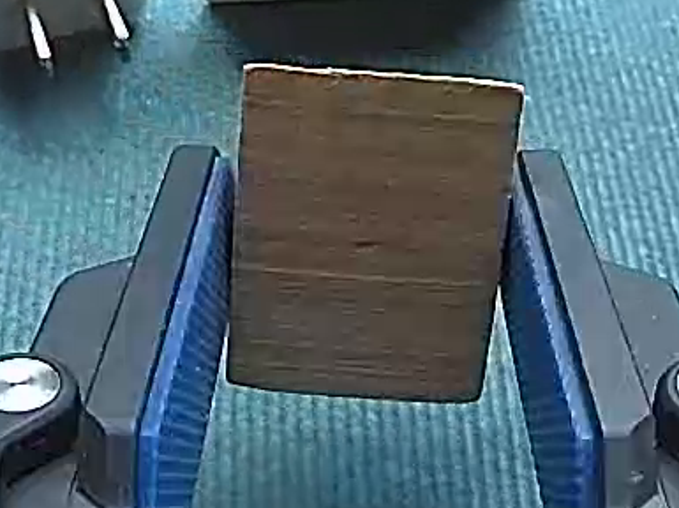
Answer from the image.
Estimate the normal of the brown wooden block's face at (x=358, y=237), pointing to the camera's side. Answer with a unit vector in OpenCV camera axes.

[-0.04, 0.39, -0.92]

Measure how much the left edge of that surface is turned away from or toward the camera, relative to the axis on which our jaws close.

Away from the camera by 2 degrees

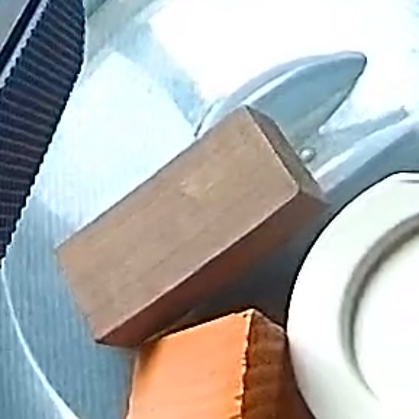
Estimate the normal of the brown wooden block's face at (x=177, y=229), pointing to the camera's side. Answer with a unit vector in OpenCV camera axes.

[-0.52, -0.25, -0.81]

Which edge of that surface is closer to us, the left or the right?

The right edge

